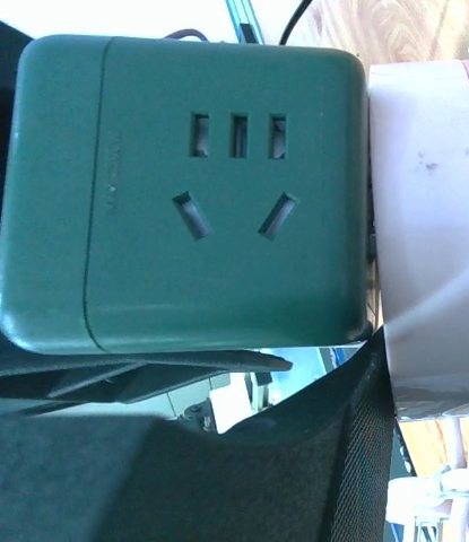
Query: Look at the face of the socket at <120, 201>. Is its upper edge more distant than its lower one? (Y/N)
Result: Y
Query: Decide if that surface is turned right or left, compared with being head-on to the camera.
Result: left
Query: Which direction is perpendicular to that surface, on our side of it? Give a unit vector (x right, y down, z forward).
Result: [-0.29, -0.13, -0.95]
